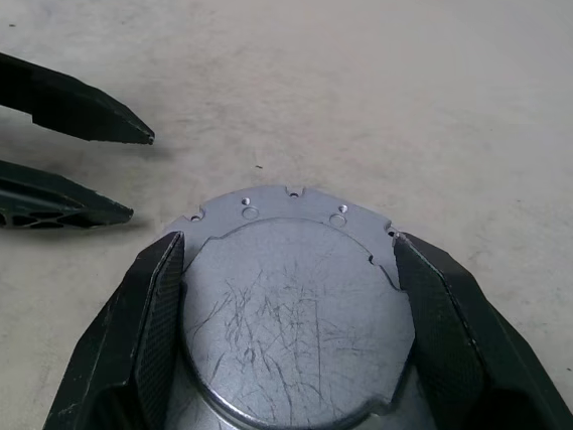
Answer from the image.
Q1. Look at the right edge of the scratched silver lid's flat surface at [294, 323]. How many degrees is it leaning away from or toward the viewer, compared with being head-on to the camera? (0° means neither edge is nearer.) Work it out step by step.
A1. Normal (right, down, forward): x=0.05, y=-0.66, z=-0.75
Result: 4° away from the viewer.

